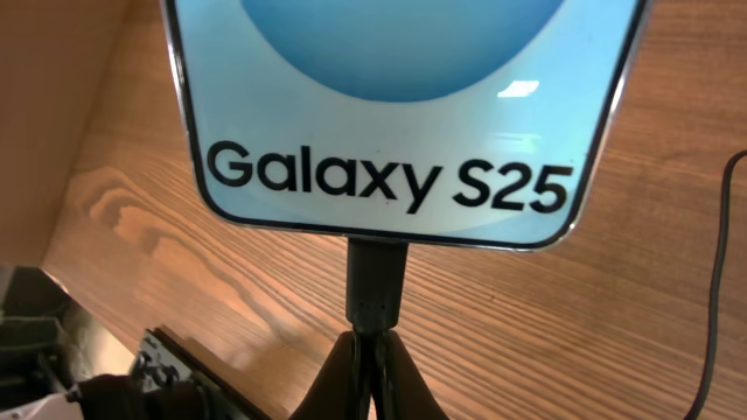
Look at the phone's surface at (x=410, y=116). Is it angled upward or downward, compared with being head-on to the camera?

downward

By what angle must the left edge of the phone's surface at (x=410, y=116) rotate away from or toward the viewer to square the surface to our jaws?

turn it 7 deg toward the viewer

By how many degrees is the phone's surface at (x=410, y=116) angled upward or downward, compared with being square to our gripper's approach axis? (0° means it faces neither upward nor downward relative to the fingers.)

1 deg downward

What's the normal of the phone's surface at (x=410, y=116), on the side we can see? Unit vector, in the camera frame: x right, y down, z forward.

x=-0.11, y=0.43, z=-0.90

